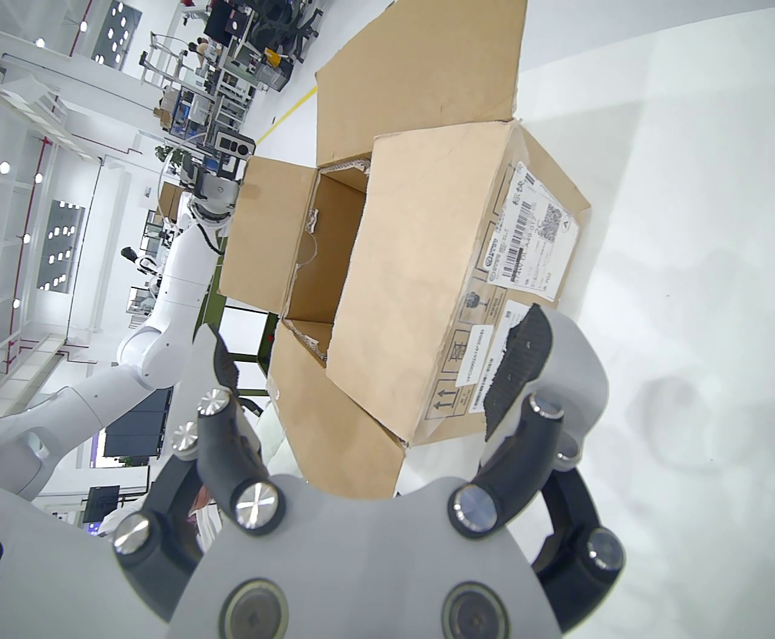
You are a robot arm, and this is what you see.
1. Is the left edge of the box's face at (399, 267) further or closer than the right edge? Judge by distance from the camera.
Further
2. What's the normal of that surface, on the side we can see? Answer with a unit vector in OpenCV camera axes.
x=-0.74, y=-0.05, z=-0.68
